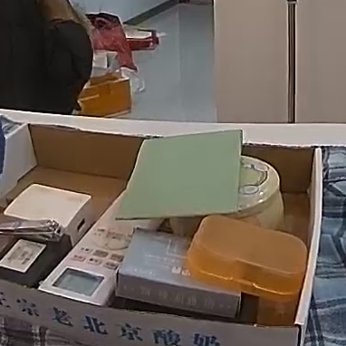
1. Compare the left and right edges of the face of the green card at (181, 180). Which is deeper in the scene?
Left
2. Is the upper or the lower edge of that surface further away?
Upper
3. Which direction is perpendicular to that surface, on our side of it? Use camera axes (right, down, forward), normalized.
x=-0.16, y=-0.82, z=-0.55
